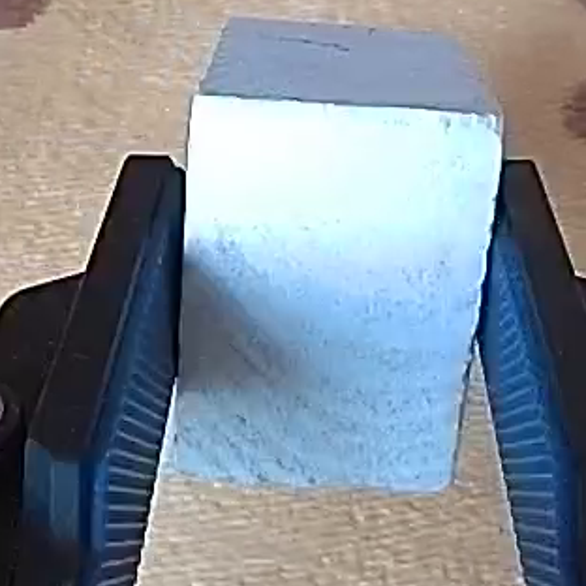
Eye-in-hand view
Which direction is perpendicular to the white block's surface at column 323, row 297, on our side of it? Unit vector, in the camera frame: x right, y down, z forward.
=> (-0.03, 0.42, -0.91)
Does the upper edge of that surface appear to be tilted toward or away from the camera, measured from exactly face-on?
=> Toward
